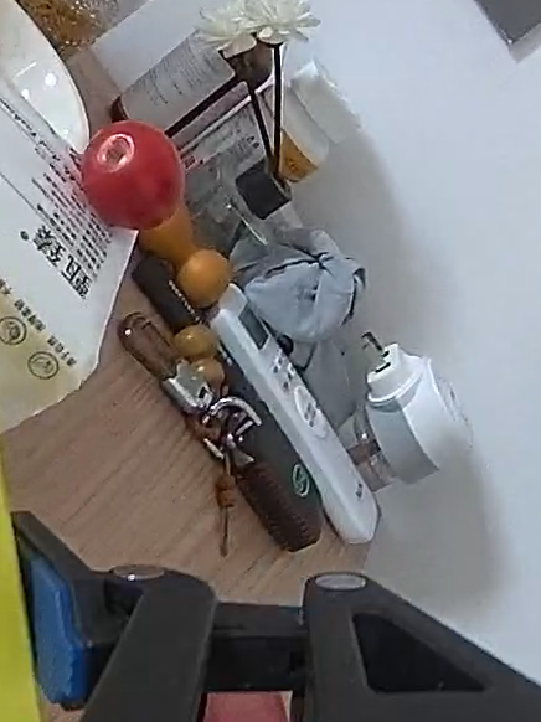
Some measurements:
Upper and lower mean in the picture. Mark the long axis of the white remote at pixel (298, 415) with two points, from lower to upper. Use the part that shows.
(372, 538) and (219, 294)
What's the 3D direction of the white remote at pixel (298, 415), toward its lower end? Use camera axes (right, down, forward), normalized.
(0.55, 0.80, 0.22)
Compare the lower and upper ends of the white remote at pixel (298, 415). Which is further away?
the lower end
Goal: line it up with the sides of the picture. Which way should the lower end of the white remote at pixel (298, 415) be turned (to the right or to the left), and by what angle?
turn it 32° to the left
